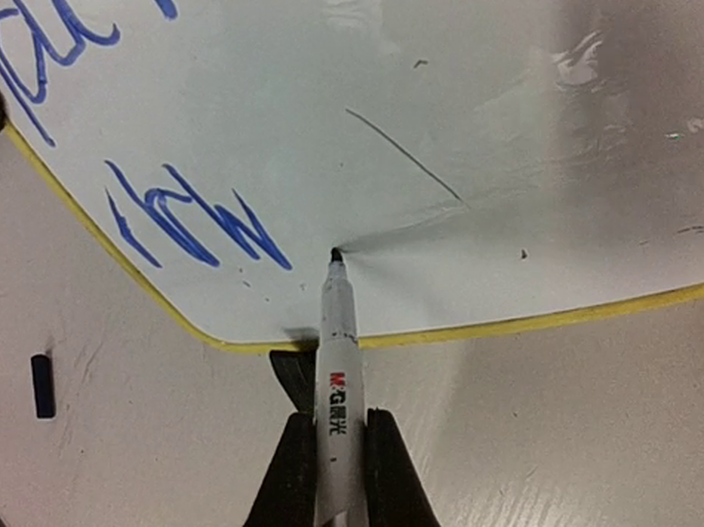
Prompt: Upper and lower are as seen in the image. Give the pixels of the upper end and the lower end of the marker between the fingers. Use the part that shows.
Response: (336,249) and (342,526)

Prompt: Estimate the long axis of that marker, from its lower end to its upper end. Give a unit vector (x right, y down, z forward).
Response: (-0.04, -0.64, 0.77)

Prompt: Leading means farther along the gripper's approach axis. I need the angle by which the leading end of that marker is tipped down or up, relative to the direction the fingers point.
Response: Up by 3°

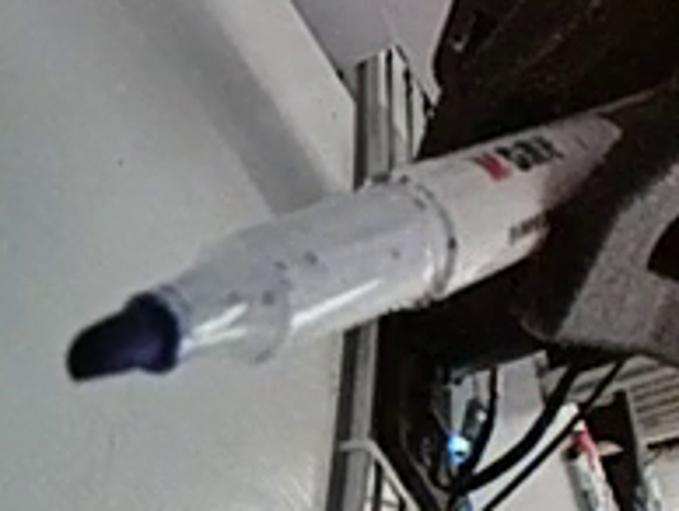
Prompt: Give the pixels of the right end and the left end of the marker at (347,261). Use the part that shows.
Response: (624,145) and (67,367)

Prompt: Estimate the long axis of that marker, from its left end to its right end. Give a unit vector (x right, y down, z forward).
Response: (0.58, -0.22, 0.78)

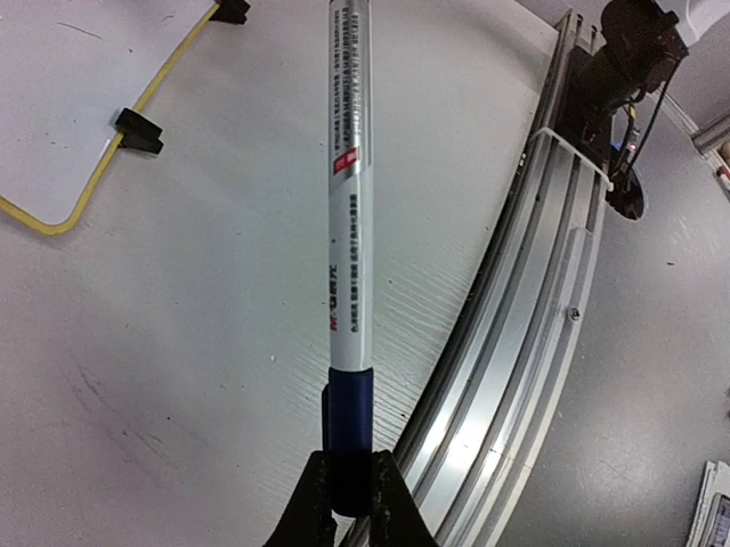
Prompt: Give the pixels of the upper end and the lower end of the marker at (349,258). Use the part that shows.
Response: (350,0) and (349,515)

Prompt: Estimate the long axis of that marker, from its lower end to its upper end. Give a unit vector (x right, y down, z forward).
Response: (0.00, -1.00, -0.05)

